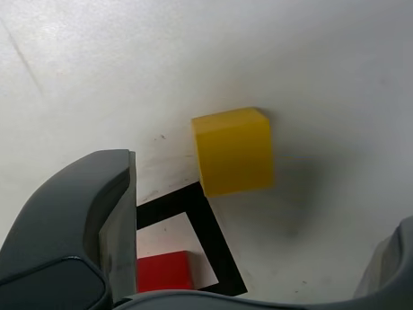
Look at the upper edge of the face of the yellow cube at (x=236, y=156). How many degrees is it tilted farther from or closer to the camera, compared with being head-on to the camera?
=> closer to the camera by 16°
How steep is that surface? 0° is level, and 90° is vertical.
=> 3°
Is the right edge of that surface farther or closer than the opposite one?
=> farther
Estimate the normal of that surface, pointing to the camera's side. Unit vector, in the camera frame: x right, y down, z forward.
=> [0.11, 0.26, -0.96]
